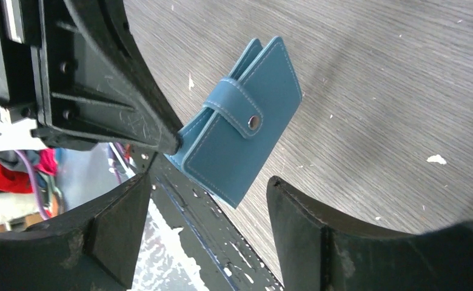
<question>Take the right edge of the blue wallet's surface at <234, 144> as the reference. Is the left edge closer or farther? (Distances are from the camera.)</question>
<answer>closer</answer>
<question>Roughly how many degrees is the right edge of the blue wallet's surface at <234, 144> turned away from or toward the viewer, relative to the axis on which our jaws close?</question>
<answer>36° away</answer>
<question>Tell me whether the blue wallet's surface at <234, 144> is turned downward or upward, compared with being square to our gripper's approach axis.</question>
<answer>up</answer>
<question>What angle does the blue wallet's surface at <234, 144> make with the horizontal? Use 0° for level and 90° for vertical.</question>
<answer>81°</answer>
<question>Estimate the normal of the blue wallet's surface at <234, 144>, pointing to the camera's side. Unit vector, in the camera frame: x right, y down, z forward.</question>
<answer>[0.66, 0.29, -0.69]</answer>
